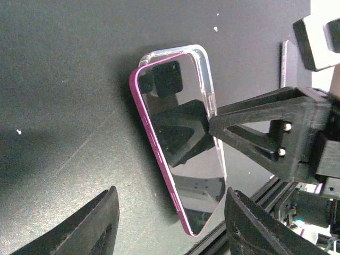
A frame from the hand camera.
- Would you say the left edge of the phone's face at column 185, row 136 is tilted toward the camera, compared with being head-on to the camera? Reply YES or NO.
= YES
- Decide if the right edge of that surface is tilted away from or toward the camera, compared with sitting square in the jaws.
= away from the camera
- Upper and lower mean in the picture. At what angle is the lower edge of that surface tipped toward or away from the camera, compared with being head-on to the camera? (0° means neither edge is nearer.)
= away from the camera by 3 deg
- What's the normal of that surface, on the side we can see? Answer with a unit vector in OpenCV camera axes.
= (0.74, 0.00, -0.67)
